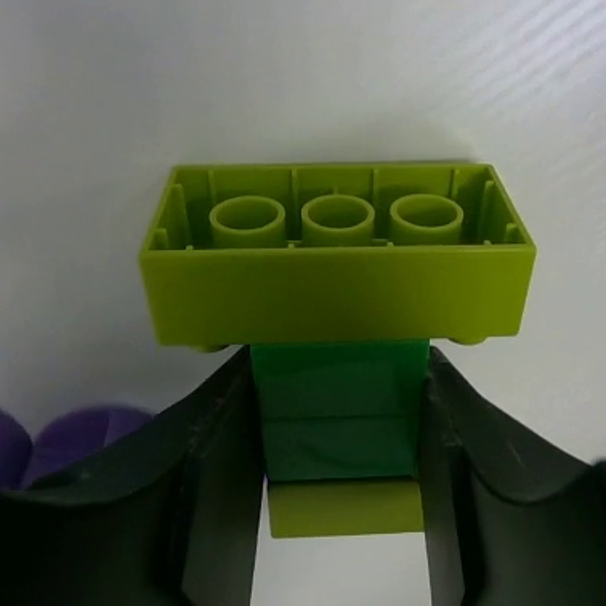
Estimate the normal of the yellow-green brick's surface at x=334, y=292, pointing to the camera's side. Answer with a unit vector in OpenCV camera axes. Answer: x=-0.03, y=0.61, z=-0.79
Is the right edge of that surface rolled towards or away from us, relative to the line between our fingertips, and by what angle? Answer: 3 deg away
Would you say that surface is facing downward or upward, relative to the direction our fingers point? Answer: up
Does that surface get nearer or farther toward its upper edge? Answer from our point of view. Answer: nearer
